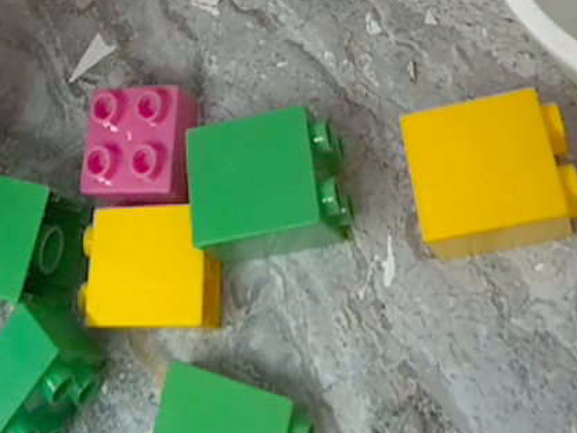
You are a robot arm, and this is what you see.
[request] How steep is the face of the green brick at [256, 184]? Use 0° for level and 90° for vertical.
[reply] 1 degree
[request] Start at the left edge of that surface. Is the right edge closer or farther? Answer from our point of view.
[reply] closer
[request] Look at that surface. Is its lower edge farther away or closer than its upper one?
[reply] closer
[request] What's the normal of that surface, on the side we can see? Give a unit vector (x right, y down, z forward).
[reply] x=-0.30, y=-0.18, z=-0.94
